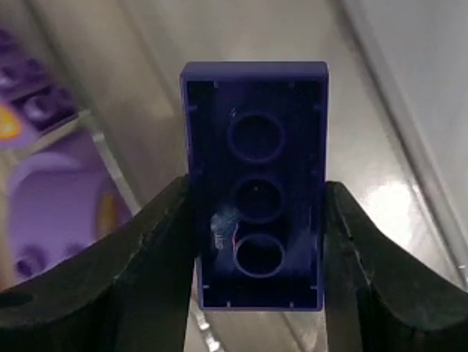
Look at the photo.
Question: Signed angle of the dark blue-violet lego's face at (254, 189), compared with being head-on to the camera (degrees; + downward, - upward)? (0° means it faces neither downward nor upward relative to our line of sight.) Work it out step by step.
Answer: Normal (right, down, forward): x=-0.07, y=0.40, z=-0.91
Result: 25

